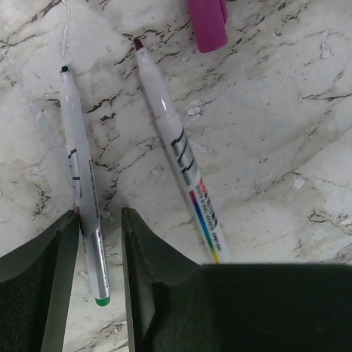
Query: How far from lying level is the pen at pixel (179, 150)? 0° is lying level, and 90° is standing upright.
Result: 2°
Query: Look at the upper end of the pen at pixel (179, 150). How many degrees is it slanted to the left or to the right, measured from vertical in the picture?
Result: to the left by 21°
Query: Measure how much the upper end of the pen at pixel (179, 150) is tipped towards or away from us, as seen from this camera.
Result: towards us by 30°
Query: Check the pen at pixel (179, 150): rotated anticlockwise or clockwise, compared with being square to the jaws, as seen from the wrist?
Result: anticlockwise
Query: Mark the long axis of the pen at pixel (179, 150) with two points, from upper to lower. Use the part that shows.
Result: (135, 39) and (223, 262)
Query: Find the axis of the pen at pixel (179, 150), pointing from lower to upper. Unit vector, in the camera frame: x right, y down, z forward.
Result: (-0.33, -0.80, -0.50)
